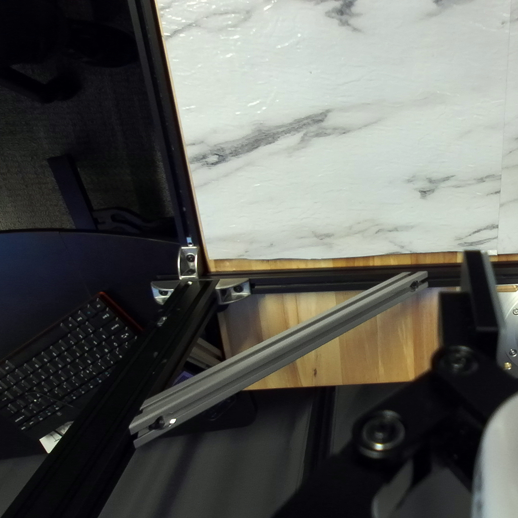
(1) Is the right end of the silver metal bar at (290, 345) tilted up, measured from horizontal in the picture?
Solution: Yes
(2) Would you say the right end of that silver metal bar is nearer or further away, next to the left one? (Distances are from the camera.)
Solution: Further away
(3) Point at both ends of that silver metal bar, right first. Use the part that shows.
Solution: (426, 272) and (128, 432)
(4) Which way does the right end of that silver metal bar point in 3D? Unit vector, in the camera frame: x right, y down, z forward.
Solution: [0.85, -0.35, 0.41]
